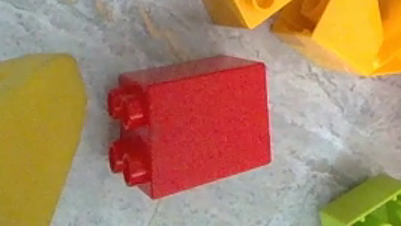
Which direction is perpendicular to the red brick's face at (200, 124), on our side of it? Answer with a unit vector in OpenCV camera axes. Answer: (0.37, 0.16, -0.91)
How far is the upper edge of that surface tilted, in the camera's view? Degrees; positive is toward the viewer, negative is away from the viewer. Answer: 11
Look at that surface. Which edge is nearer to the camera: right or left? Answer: Left
